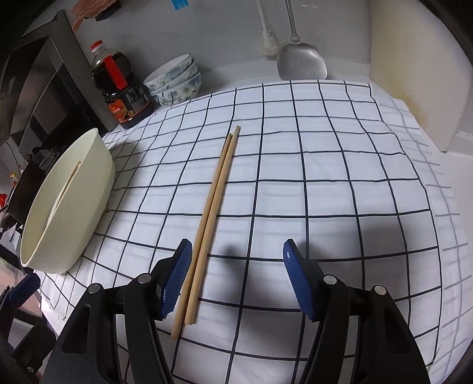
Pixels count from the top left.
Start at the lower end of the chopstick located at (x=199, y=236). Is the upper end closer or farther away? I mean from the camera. Farther away
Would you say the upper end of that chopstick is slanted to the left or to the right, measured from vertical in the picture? To the right
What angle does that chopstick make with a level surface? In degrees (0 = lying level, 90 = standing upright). 0 deg
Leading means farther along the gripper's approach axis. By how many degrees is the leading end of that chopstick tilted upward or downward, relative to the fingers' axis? 44 deg upward
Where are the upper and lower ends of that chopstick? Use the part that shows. (x=230, y=133) and (x=175, y=339)
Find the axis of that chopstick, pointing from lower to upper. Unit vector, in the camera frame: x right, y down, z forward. x=0.17, y=-0.82, z=0.55
